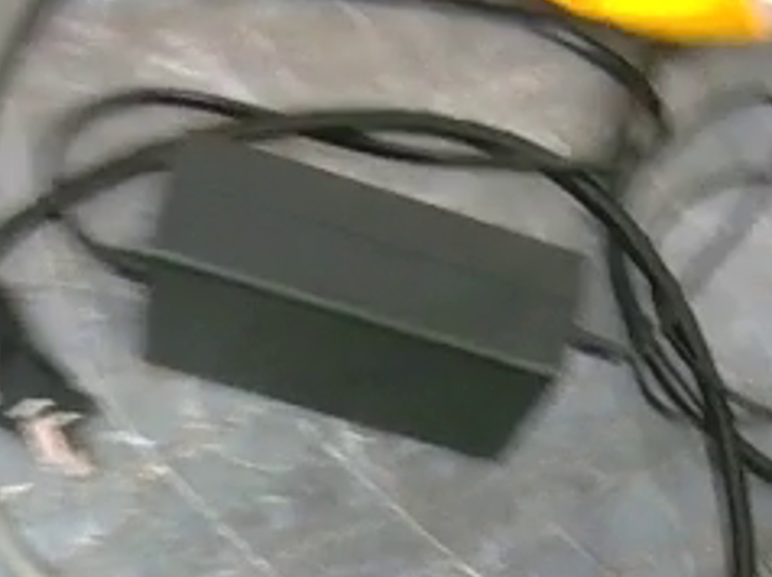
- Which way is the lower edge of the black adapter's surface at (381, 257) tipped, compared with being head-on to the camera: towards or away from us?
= towards
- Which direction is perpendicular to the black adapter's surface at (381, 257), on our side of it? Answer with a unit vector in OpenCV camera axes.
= (0.19, -0.45, -0.87)
